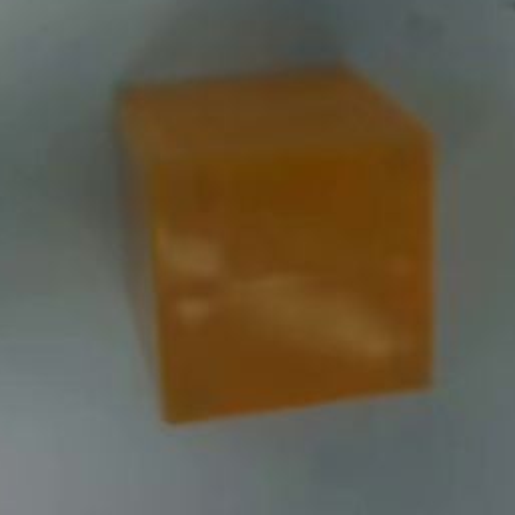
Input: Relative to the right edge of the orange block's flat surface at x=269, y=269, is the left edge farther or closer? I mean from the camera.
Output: Closer.
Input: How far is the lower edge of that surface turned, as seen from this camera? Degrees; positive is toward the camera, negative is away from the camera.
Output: -22
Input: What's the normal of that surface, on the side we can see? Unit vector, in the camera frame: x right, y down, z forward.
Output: [0.22, 0.35, -0.91]
